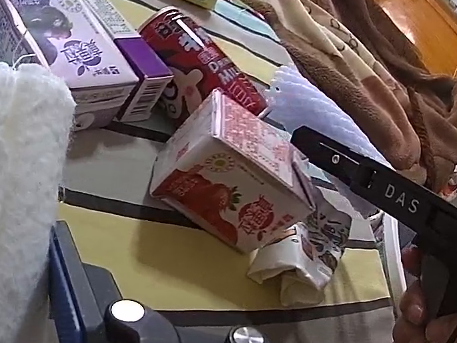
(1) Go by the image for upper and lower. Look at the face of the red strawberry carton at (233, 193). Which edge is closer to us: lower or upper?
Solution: The upper edge.
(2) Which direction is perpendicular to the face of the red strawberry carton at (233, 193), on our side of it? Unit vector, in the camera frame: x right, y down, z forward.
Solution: [-0.05, 0.67, -0.74]
